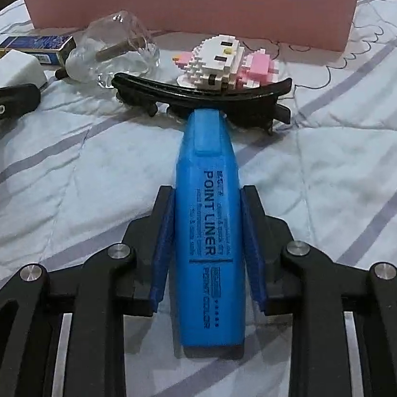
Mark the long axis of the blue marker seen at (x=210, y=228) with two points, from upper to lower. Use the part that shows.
(x=202, y=109) and (x=218, y=346)

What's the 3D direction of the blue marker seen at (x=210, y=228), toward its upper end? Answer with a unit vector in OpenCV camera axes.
[-0.04, -0.91, 0.41]

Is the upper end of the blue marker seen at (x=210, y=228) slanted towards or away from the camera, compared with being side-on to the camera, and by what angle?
Away by 22 degrees.

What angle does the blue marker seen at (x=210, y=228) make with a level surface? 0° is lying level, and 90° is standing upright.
4 degrees.

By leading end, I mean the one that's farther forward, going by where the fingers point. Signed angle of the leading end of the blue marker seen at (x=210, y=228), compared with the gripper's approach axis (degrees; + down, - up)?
-36

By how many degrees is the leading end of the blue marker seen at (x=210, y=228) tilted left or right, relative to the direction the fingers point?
Left by 4 degrees.

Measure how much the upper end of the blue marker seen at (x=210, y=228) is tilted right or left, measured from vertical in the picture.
Left by 4 degrees.

